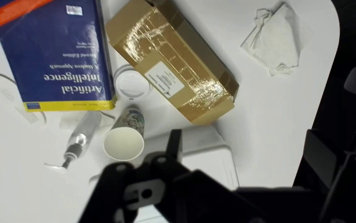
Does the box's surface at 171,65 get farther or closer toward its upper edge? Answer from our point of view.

closer

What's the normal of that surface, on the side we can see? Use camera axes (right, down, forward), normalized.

x=-0.07, y=0.55, z=-0.84

